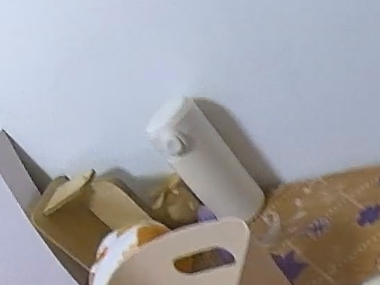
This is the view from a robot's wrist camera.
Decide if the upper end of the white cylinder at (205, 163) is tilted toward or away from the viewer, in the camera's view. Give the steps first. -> Ends: upper (161, 108); lower (250, 218)
Axis, lower to upper (right, down, forward): x=-0.58, y=-0.69, z=-0.43
Result: toward
